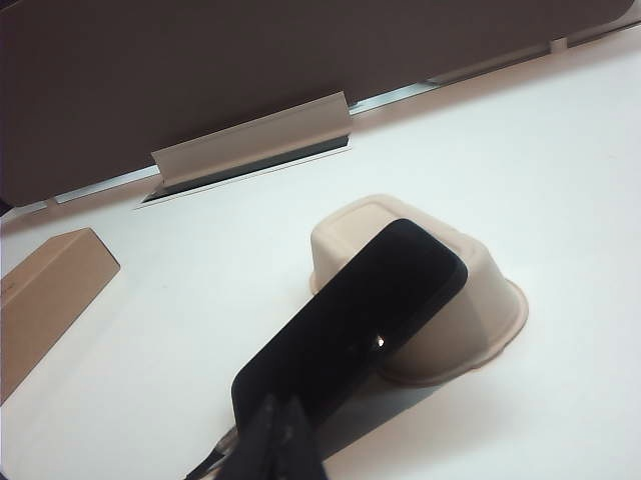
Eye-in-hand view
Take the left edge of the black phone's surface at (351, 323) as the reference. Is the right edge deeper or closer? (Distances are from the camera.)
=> Closer.
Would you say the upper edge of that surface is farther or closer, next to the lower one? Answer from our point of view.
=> Farther.
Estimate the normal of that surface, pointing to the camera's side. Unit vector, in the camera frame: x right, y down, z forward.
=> [-0.60, -0.58, -0.55]
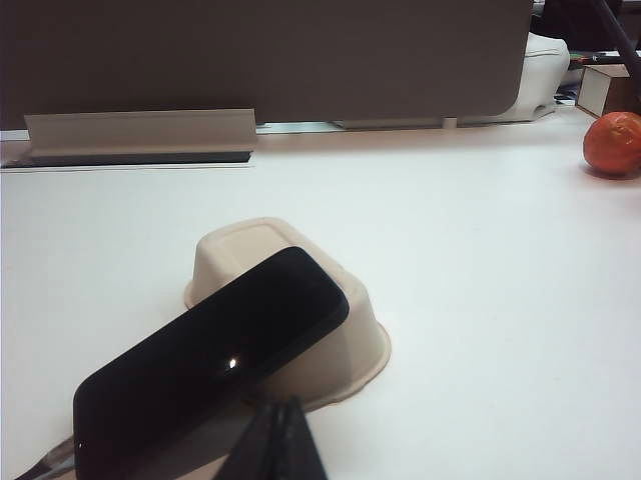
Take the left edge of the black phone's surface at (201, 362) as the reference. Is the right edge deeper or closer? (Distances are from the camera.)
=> Closer.
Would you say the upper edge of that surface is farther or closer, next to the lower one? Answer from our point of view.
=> Farther.
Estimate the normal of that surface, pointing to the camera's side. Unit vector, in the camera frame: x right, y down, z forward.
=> [-0.31, -0.70, -0.64]
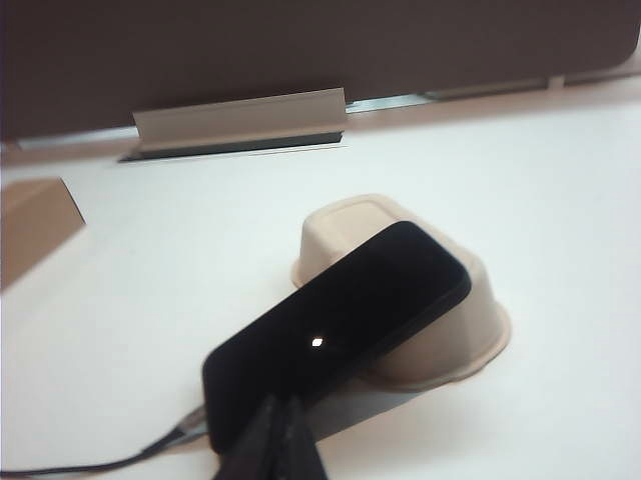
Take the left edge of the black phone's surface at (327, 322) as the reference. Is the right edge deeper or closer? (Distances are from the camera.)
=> Closer.
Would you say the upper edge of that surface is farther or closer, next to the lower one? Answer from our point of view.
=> Farther.
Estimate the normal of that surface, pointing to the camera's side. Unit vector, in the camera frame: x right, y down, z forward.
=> [-0.45, -0.67, -0.59]
